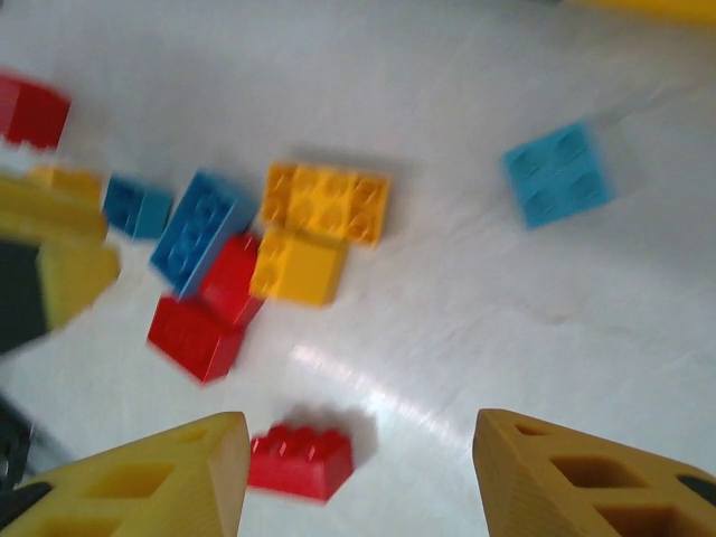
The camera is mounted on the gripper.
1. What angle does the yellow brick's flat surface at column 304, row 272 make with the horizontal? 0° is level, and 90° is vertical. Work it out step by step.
Normal (right, down, forward): [0.36, 0.26, -0.90]
Up: [-0.41, 0.04, -0.91]
Result: 47°.
